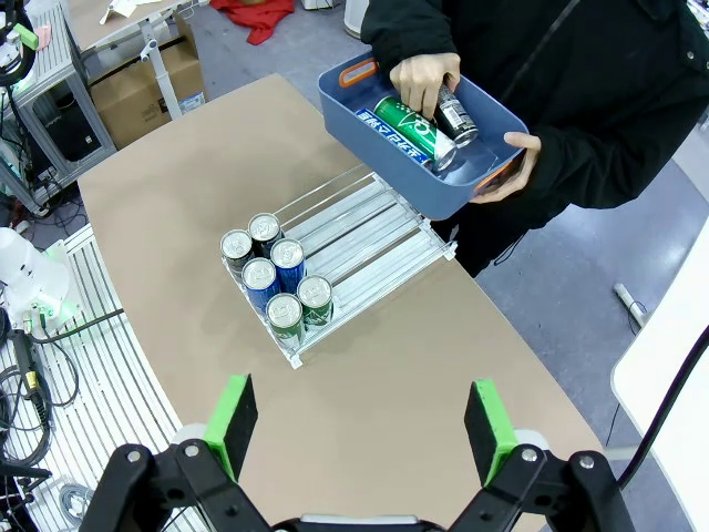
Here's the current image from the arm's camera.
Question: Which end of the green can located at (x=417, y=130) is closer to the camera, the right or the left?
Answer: The right end

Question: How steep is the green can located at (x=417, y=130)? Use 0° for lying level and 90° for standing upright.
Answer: 1°

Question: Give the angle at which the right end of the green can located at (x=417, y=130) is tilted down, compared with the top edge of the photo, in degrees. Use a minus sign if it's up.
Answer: 38

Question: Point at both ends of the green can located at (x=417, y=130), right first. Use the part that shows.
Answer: (x=453, y=159) and (x=380, y=101)

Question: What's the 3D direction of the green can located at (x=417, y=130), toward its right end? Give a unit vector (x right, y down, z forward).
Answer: x=0.67, y=0.69, z=-0.28

